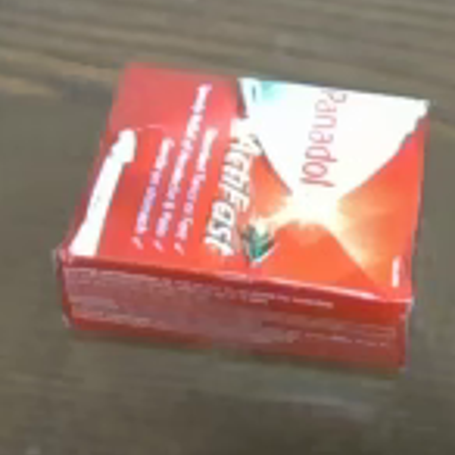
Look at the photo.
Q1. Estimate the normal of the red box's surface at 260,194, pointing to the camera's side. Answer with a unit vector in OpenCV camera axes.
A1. (-0.01, -0.60, -0.80)

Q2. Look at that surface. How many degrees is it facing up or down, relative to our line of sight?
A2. up by 39 deg

